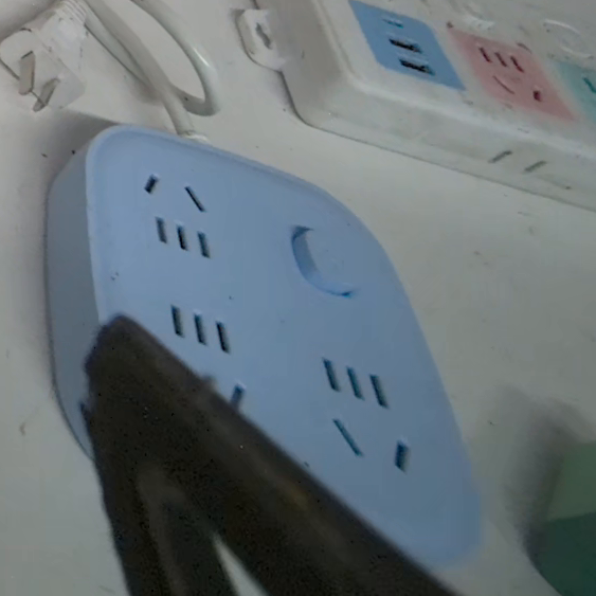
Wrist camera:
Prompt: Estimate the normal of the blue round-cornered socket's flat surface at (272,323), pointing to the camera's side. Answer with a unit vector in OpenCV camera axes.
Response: x=0.62, y=-0.42, z=-0.66

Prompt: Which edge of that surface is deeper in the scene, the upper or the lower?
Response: upper

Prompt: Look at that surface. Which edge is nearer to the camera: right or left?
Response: left

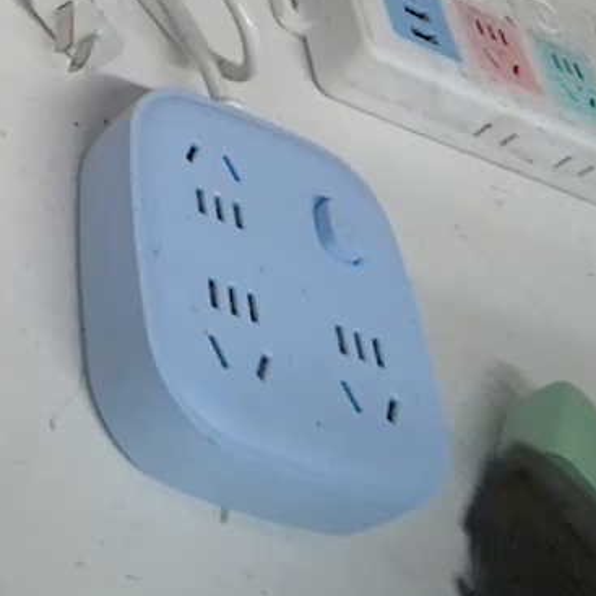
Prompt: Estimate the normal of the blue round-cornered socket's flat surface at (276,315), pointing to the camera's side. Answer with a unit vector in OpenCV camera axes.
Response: x=0.66, y=-0.42, z=-0.63

